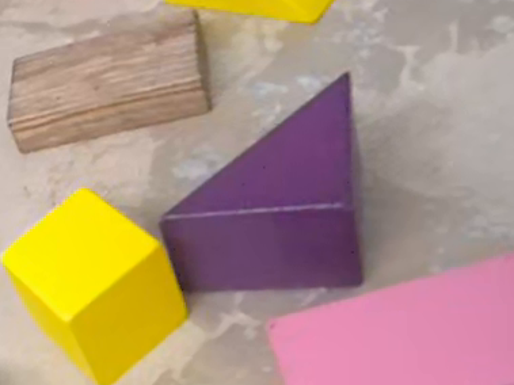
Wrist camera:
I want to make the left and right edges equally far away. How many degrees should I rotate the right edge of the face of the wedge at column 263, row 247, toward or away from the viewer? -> Turn it 2 degrees away from the viewer
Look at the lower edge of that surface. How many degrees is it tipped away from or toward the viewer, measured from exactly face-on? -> 50 degrees away
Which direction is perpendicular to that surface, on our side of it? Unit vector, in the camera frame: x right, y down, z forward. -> (-0.02, 0.73, -0.69)
